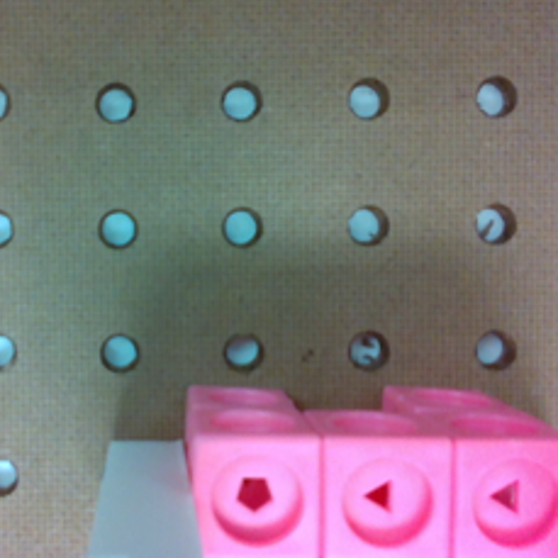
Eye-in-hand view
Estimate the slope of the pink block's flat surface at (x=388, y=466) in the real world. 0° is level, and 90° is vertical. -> 2 deg
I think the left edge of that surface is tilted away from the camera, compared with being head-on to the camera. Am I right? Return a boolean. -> false
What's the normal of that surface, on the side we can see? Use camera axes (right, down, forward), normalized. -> (0.15, 0.01, -0.99)
